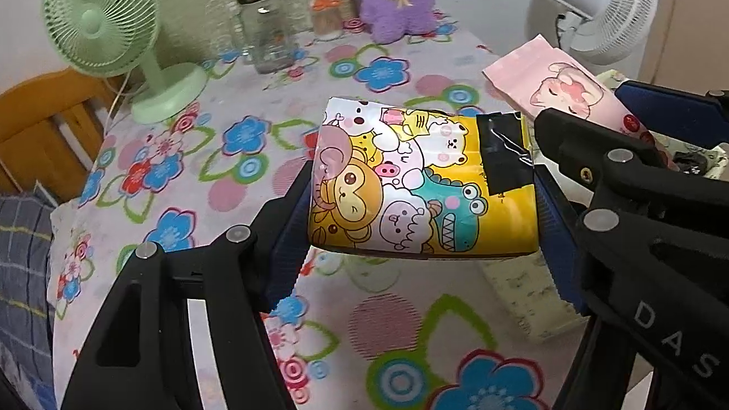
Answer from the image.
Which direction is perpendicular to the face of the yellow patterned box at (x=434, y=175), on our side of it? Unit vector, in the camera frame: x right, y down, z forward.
[-0.06, -0.25, -0.97]
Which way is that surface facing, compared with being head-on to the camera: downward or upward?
up
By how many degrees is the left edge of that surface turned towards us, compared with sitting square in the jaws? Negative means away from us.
5
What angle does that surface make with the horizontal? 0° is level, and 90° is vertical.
22 deg
